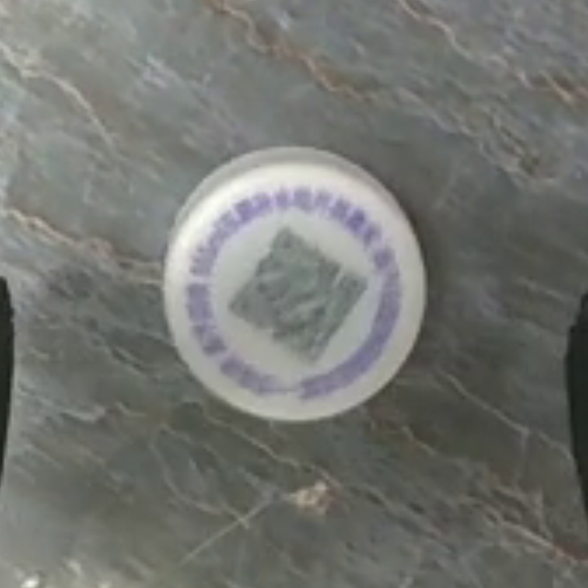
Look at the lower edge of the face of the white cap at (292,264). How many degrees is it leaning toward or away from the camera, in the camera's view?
25 degrees away from the camera
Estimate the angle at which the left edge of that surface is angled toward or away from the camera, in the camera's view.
1 degree toward the camera
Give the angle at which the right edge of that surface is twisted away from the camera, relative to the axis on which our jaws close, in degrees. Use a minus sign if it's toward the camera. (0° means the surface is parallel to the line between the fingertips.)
1
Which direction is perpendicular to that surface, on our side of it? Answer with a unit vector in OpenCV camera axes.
(0.02, 0.44, -0.90)
